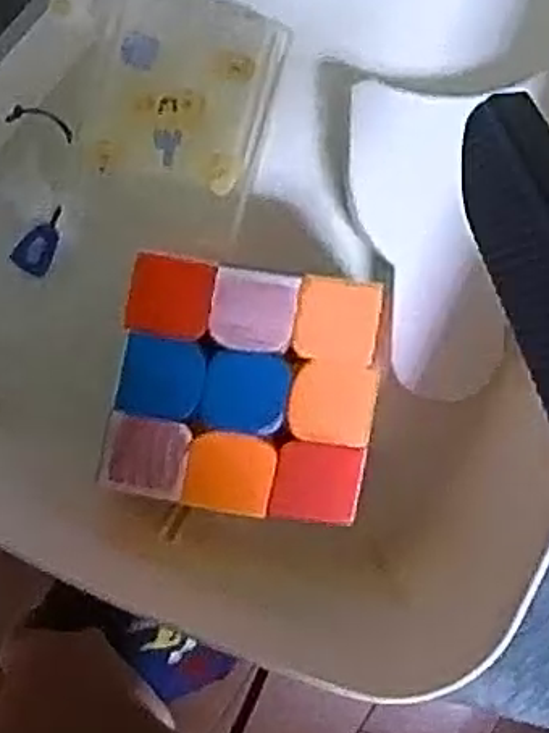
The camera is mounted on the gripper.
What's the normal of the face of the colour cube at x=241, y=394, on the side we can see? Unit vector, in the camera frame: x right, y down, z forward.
[0.01, 0.03, -1.00]
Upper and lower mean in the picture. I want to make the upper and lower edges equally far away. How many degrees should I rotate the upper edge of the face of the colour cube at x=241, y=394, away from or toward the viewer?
Turn it away from the viewer by 3°.
